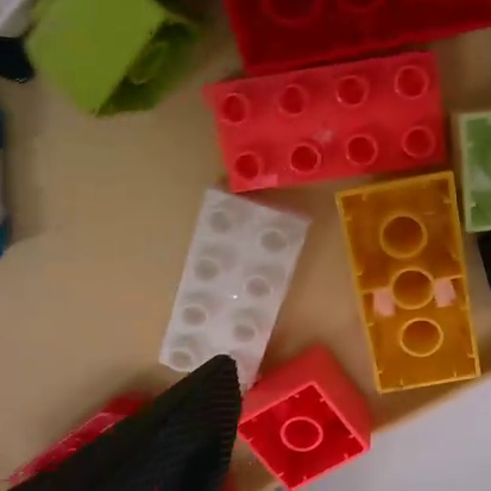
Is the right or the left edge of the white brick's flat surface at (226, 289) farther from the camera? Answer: Left
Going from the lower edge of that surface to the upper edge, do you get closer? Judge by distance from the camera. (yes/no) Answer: Yes
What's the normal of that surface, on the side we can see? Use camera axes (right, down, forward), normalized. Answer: x=-0.36, y=0.30, z=-0.88
